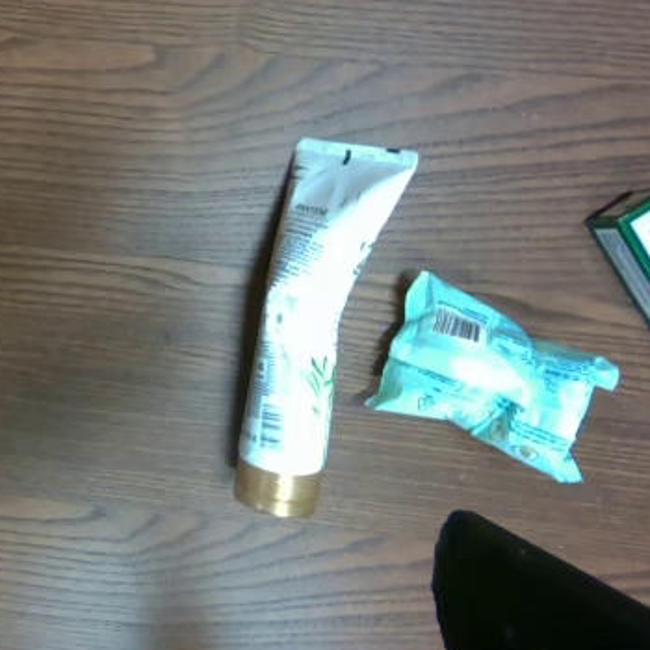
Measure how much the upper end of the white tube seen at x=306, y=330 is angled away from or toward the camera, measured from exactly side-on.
6° toward the camera
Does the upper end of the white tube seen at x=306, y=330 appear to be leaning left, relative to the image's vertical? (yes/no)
no
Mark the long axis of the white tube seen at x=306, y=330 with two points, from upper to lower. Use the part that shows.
x=347, y=142 and x=266, y=511
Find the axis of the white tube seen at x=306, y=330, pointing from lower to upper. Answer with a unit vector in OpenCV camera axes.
x=0.21, y=-0.97, z=-0.09
